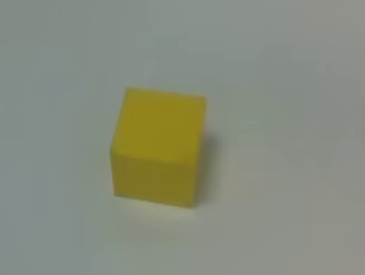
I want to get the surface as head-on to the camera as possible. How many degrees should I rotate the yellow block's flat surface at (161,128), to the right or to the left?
0 deg
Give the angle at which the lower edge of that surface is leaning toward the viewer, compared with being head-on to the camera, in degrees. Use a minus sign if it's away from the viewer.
34
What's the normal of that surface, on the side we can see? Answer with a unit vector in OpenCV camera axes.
x=0.03, y=-0.55, z=-0.84
